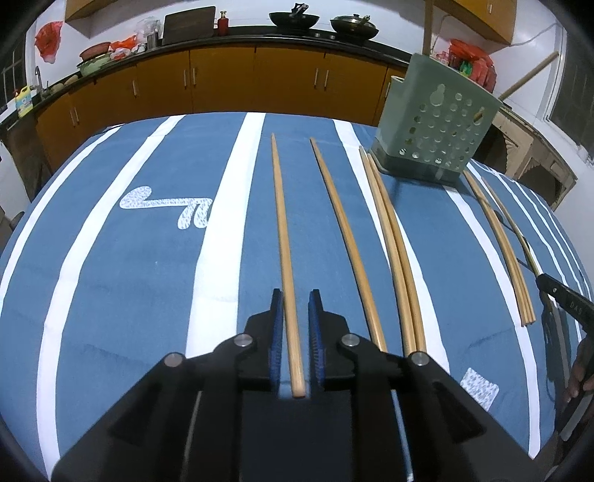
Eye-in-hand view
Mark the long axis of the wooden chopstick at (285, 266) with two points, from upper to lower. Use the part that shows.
(274, 133) and (300, 397)
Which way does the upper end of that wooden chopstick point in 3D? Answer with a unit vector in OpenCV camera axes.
x=-0.11, y=-0.77, z=0.62
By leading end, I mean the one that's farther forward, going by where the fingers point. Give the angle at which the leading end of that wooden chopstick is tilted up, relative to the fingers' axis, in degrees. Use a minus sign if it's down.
36
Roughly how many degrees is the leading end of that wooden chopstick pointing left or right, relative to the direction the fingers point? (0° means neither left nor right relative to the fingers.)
7° left.
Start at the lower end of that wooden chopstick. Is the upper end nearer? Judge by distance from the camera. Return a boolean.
False
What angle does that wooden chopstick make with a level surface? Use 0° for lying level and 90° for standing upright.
1°.
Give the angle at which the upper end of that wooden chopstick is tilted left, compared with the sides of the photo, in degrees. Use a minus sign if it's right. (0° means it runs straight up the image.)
6
